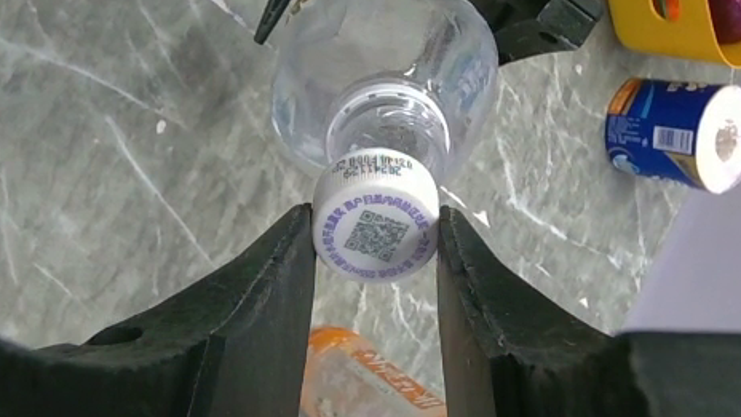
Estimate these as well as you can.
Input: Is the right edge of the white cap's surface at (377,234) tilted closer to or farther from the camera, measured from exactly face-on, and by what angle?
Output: 0°
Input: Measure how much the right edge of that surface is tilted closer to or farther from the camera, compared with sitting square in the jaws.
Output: 2° farther from the camera
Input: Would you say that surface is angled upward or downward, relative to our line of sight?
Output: downward
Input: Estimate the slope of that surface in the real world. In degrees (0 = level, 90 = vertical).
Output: 39°
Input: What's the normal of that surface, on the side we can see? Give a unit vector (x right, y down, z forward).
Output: (0.00, 0.61, -0.79)
